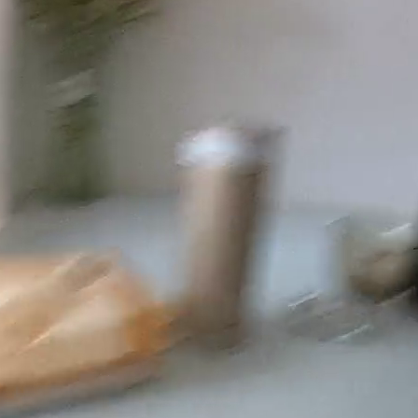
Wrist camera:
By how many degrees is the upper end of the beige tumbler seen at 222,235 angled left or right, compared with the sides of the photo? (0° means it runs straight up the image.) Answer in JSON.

{"direction": "right", "degrees": 6}

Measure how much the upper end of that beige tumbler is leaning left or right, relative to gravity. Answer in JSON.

{"direction": "left", "degrees": 1}

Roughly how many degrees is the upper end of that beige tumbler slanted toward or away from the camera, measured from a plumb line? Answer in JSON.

{"direction": "away", "degrees": 1}

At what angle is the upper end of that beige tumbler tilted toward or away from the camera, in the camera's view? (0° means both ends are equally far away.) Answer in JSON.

{"direction": "toward", "degrees": 18}

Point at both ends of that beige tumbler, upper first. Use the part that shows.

235,125 and 210,347

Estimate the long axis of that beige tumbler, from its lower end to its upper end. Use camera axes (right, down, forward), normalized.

x=0.09, y=-0.96, z=-0.25

